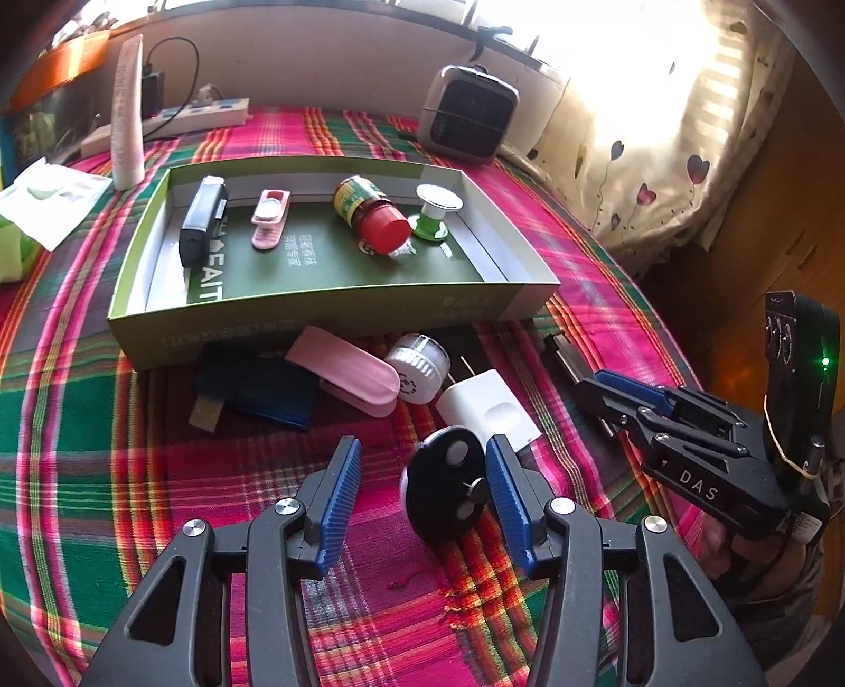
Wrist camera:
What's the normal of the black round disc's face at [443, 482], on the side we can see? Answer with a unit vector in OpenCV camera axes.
x=0.24, y=-0.19, z=-0.95
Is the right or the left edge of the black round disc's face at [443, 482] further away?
the right edge
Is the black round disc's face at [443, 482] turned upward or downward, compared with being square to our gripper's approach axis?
upward
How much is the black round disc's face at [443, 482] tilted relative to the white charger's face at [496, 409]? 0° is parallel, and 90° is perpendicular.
27°
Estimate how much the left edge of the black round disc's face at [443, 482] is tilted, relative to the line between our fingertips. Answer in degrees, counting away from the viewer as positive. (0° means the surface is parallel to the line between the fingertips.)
-13
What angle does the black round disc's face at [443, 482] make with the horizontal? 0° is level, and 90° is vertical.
27°
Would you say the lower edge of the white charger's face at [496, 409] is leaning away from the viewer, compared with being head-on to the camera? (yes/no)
no
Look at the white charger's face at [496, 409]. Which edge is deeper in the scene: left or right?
the right edge
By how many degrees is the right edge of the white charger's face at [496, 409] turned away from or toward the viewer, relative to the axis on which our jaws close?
away from the viewer by 16°
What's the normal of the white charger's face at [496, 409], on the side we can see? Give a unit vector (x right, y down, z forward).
x=0.29, y=-0.61, z=-0.74
